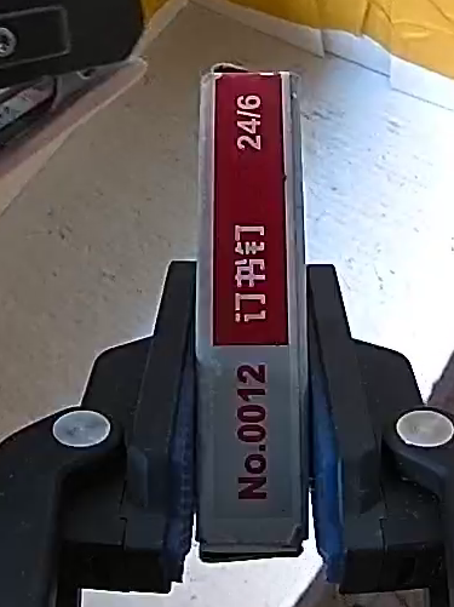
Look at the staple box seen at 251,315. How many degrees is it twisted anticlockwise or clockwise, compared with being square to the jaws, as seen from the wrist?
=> Anticlockwise by 1°
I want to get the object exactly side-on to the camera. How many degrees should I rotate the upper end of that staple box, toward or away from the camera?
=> Turn it toward the camera by 11°
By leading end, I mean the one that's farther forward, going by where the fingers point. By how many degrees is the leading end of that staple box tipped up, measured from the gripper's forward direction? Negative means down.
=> 48
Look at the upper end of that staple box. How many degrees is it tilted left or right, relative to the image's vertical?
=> Left by 1°
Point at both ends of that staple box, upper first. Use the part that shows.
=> 249,68 and 253,560
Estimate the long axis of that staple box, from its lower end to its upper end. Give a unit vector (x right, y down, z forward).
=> x=0.00, y=-0.98, z=0.19
